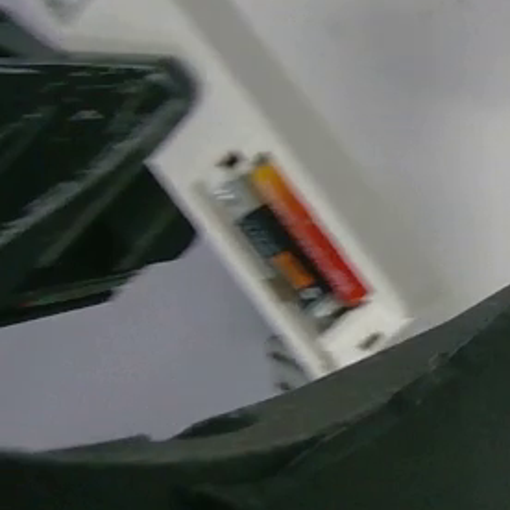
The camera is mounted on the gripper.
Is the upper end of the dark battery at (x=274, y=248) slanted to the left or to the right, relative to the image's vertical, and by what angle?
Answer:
left by 38°
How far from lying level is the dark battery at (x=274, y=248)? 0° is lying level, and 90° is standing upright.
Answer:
6°
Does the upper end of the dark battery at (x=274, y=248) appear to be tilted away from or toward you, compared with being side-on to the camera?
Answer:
away
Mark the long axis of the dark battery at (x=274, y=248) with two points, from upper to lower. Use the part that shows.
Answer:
(x=214, y=171) and (x=331, y=321)
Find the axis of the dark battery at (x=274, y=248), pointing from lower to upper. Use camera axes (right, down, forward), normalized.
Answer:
[-0.53, -0.80, 0.30]
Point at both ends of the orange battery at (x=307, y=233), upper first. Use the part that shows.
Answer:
(x=252, y=159) and (x=360, y=303)
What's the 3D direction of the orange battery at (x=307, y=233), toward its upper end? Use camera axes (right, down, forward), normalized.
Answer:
[-0.52, -0.81, 0.27]
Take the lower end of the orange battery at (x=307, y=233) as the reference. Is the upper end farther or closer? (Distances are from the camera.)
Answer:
farther
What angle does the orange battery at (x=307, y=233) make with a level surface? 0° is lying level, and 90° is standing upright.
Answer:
6°
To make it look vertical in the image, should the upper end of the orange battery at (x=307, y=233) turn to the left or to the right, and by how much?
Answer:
turn it right by 37°
